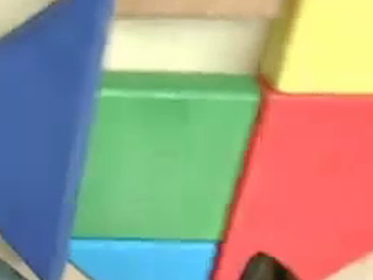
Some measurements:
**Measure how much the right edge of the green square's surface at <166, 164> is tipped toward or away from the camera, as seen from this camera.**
Away from the camera by 13 degrees

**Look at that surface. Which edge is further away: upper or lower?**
The lower edge

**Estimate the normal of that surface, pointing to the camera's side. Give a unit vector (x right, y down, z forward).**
(0.20, 0.56, -0.80)

